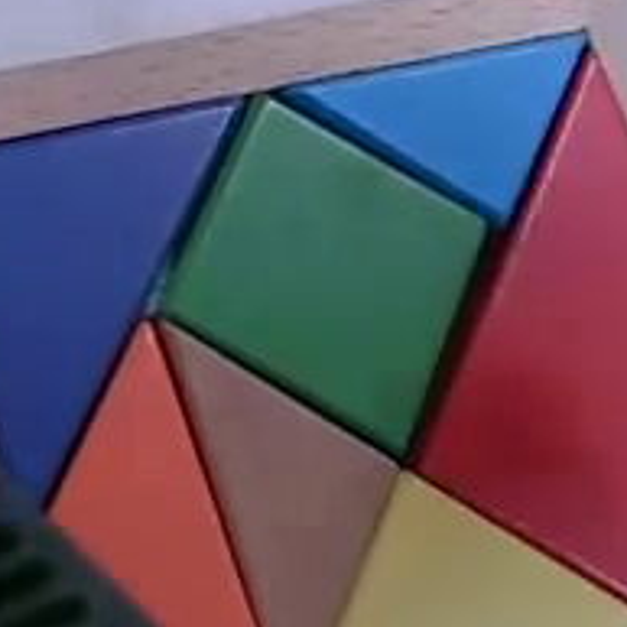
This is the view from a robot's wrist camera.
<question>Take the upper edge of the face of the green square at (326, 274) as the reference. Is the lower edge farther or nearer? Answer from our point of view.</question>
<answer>nearer</answer>
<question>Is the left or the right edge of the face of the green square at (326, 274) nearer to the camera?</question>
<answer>the left edge</answer>
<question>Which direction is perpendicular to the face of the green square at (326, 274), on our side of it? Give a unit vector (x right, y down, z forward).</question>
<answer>(0.45, -0.21, -0.87)</answer>
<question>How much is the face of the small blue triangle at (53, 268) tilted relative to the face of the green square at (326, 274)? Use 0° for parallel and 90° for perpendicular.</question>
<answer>2 degrees</answer>
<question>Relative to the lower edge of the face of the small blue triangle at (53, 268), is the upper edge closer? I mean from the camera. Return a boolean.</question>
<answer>false</answer>
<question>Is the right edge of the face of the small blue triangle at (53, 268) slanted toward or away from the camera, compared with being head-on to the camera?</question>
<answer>away from the camera</answer>
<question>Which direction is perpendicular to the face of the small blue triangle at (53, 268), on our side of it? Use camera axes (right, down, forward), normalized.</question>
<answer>(0.41, -0.22, -0.88)</answer>
